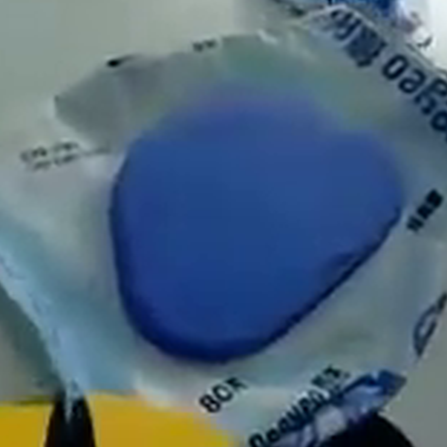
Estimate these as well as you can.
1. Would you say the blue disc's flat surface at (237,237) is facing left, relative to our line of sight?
No
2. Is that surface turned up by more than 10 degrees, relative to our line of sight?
Yes
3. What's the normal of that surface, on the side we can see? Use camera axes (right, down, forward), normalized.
[0.38, -0.48, -0.79]
